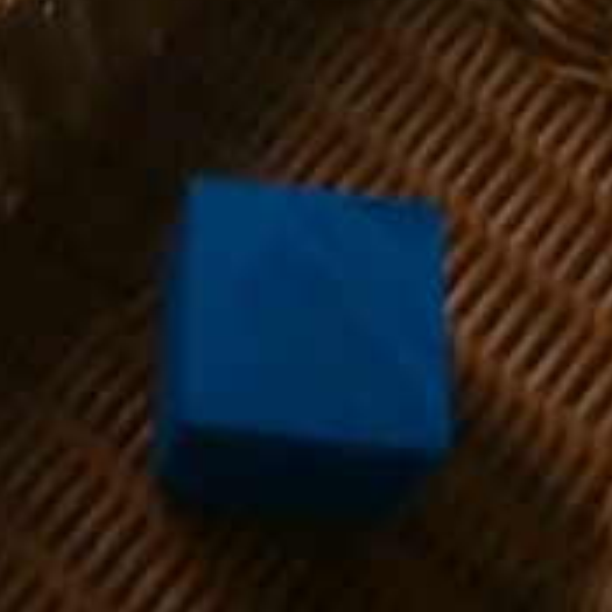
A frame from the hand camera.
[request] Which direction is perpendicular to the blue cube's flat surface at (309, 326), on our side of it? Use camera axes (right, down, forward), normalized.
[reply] x=0.20, y=-0.35, z=-0.92
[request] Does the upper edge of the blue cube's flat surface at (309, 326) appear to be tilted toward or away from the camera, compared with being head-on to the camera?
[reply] Away.
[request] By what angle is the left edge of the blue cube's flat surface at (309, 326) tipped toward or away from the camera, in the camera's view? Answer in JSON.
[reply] {"direction": "toward", "degrees": 12}
